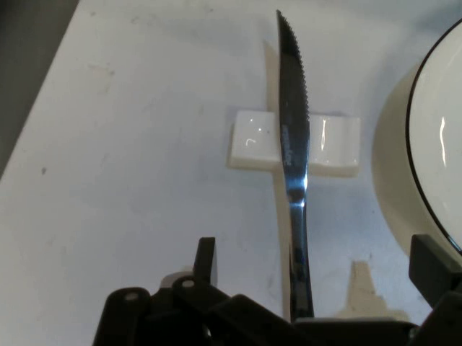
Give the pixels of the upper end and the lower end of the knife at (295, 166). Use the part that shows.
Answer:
(289, 9) and (302, 321)
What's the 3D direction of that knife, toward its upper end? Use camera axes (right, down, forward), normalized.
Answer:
x=-0.01, y=-0.98, z=0.22
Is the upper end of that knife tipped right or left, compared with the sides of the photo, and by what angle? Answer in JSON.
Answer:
{"direction": "left", "degrees": 2}
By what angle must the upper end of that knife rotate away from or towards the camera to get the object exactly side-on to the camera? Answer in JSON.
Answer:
{"turn": "towards", "degrees": 15}
